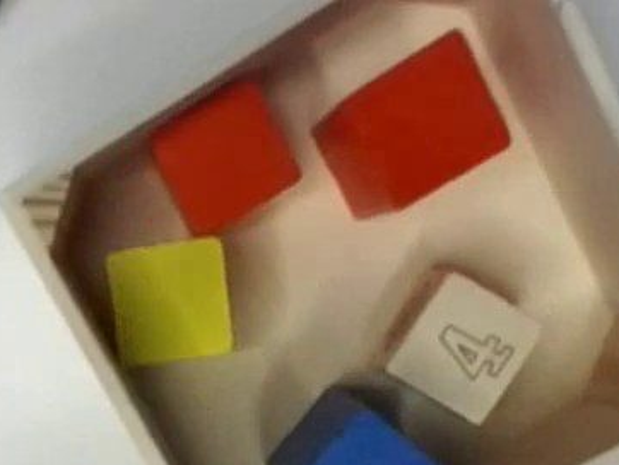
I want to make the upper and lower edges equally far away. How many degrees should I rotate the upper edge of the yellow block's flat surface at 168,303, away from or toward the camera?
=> turn it away from the camera by 6°
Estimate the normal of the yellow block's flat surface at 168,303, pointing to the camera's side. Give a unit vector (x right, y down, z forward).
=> [0.04, 0.05, -1.00]
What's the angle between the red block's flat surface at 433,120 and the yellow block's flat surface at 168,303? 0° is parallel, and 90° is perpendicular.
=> 8°
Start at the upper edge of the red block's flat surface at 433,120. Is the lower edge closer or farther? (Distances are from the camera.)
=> closer
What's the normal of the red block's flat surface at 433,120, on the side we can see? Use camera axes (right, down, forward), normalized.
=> [0.04, -0.08, -1.00]
